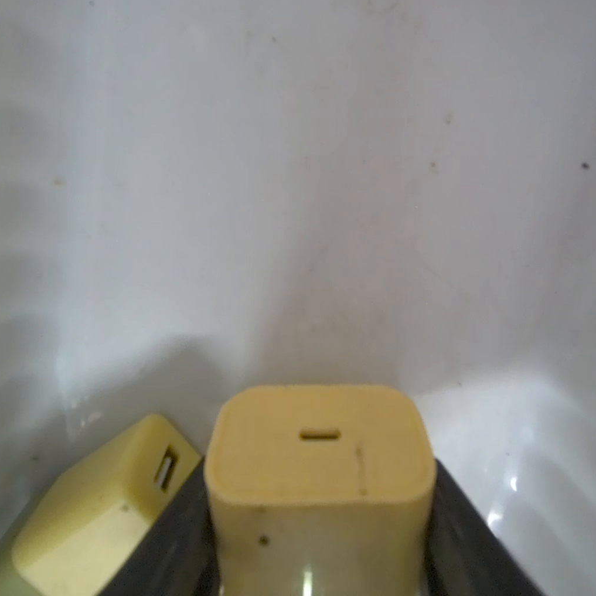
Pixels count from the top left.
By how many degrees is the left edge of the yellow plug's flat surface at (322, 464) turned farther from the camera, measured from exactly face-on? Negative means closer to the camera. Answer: -2
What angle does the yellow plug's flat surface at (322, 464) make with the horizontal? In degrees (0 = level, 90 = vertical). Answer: 79°
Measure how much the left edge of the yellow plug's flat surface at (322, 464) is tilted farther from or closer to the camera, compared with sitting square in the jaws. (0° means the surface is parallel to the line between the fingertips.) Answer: closer to the camera by 1°
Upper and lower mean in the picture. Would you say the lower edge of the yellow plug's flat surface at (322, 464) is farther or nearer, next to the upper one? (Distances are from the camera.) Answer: nearer
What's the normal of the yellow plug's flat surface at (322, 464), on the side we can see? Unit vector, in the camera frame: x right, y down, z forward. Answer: (-0.01, -0.84, -0.54)
